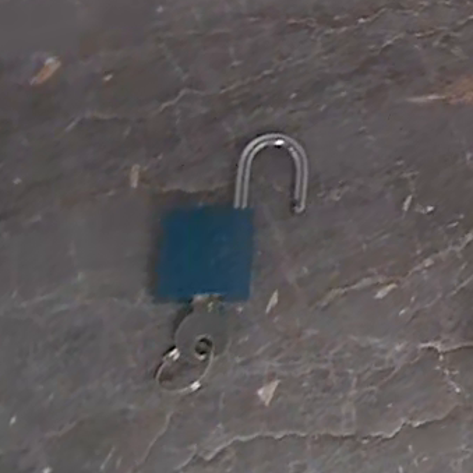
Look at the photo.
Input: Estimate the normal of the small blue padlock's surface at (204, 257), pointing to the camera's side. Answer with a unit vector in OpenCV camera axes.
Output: (0.07, -0.16, -0.98)
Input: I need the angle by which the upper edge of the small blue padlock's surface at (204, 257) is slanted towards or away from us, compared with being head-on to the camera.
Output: away from us by 9 deg
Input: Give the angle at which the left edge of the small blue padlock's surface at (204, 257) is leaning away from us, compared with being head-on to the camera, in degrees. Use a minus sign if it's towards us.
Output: -3
